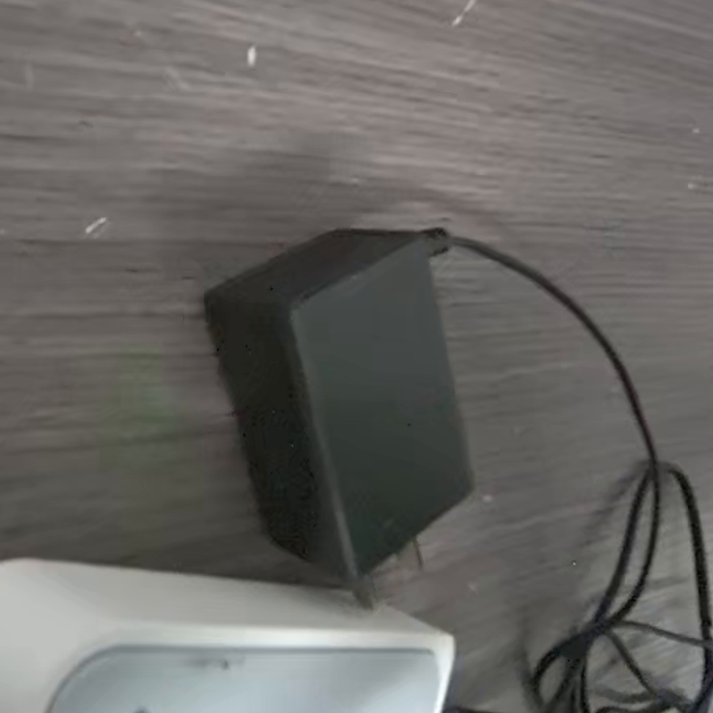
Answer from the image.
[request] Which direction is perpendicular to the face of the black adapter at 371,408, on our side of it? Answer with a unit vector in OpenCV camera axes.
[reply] (0.66, 0.14, -0.74)
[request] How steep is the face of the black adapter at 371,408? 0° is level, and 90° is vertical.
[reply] 2 deg.
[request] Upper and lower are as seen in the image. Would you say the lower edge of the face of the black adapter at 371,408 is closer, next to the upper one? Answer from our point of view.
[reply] Nope.
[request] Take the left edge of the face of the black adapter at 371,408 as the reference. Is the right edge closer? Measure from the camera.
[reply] Nope.
